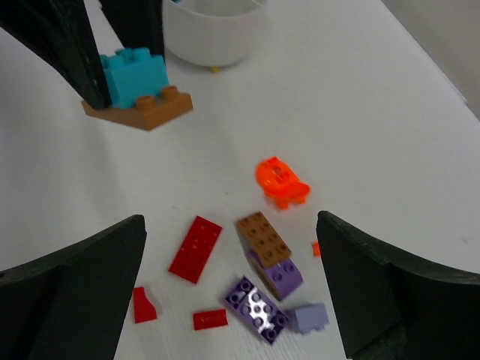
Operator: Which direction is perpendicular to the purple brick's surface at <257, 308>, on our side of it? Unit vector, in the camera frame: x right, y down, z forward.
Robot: [0.14, -0.45, -0.88]
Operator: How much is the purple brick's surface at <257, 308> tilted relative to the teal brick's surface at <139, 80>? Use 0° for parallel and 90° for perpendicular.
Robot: 58°
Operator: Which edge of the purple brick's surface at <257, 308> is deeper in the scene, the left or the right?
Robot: Right
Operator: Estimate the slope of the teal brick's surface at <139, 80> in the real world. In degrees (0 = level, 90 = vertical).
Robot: 54°
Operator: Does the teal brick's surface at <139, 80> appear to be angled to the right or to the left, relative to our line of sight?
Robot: Right
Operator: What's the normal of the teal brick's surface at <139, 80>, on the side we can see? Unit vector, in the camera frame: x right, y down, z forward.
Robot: [0.78, 0.21, -0.59]
